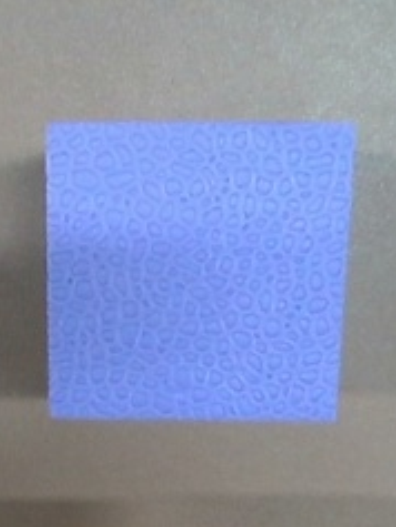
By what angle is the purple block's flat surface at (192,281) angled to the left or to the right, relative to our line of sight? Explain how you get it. Normal (right, down, forward): x=0.06, y=0.06, z=-1.00
Result: right by 3 degrees
